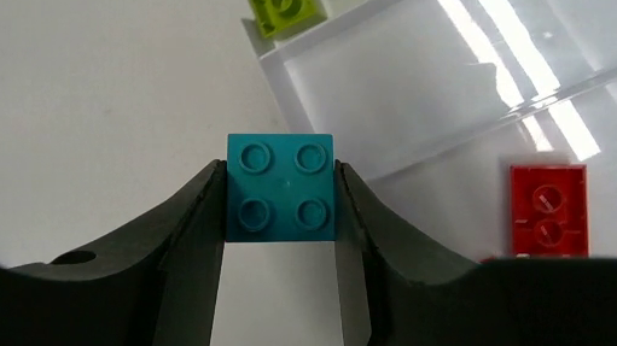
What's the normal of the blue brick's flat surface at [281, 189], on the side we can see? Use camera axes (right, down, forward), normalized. x=0.11, y=-0.13, z=-0.98
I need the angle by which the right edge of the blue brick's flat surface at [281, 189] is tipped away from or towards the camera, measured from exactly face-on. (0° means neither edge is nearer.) 3° away from the camera
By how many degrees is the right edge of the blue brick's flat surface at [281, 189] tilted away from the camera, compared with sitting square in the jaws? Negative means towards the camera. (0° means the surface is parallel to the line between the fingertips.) 6
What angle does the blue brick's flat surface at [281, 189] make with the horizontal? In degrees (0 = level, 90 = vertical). 31°
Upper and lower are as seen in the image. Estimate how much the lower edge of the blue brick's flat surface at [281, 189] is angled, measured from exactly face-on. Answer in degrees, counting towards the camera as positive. 6
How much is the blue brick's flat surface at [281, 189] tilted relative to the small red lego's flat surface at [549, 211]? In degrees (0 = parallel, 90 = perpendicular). 32°
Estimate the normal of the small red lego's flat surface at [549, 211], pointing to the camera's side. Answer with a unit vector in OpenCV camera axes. x=-0.31, y=0.21, z=-0.93
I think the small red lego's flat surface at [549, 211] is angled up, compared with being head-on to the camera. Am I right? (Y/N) N
